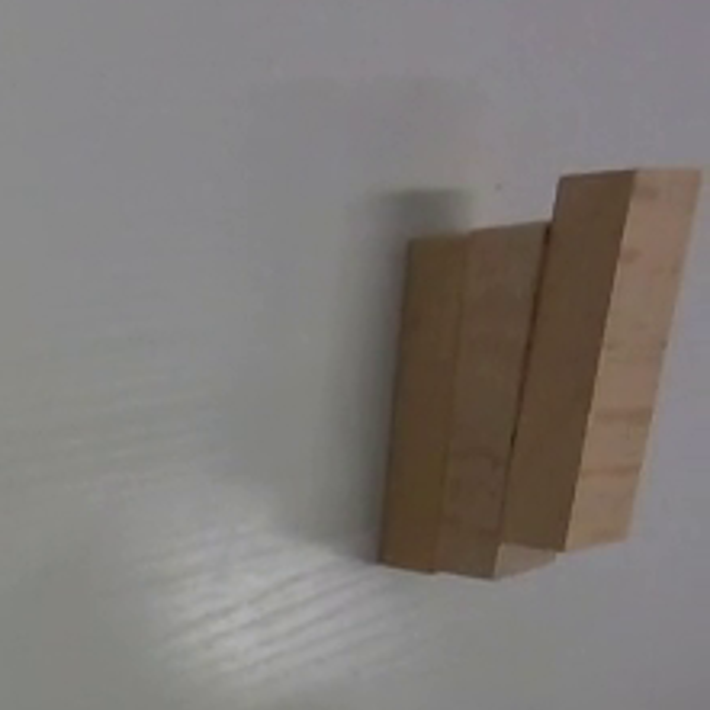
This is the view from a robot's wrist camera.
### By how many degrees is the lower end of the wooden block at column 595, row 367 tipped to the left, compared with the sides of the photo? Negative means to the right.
10

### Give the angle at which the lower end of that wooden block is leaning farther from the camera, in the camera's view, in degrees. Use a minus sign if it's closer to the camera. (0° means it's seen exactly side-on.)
7

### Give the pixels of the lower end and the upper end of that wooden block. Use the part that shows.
column 565, row 548 and column 628, row 170

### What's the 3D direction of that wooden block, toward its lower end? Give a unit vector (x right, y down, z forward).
x=-0.03, y=0.99, z=0.10

